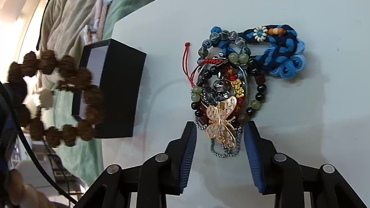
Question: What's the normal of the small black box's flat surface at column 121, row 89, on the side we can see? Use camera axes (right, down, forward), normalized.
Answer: (0.82, 0.15, -0.56)

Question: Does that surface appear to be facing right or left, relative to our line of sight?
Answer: Right

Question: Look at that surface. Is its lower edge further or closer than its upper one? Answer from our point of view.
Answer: Further

